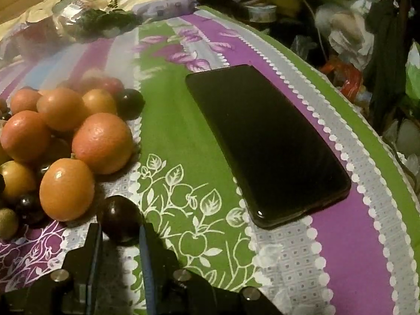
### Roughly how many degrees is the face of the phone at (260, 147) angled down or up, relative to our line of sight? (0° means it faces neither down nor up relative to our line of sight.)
up by 45 deg

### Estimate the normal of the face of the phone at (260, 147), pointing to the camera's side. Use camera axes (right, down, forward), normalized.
(-0.04, -0.67, -0.74)

